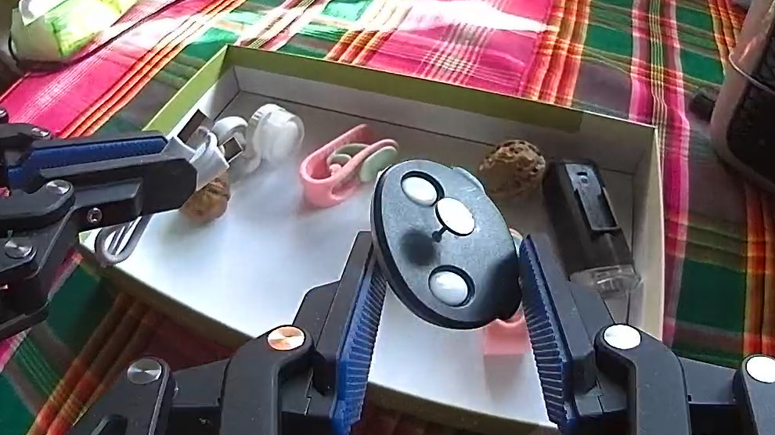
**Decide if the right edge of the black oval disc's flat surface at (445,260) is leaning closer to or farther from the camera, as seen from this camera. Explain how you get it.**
Normal (right, down, forward): x=0.40, y=-0.47, z=-0.79
Result: farther

